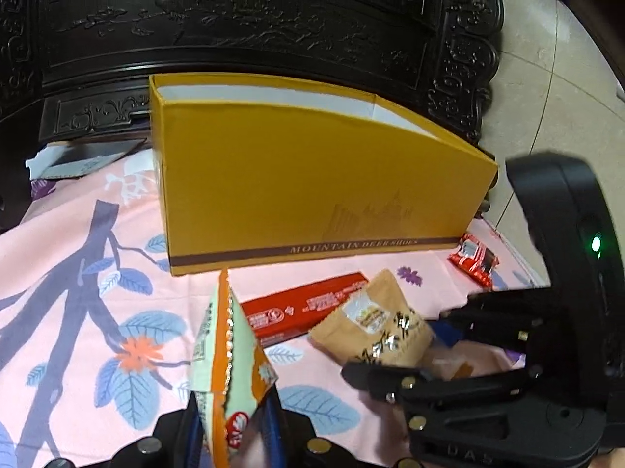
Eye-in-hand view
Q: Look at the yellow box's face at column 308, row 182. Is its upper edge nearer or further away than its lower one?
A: nearer
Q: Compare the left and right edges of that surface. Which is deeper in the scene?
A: right
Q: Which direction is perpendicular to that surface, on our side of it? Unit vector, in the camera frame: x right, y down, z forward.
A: x=0.43, y=0.59, z=-0.68
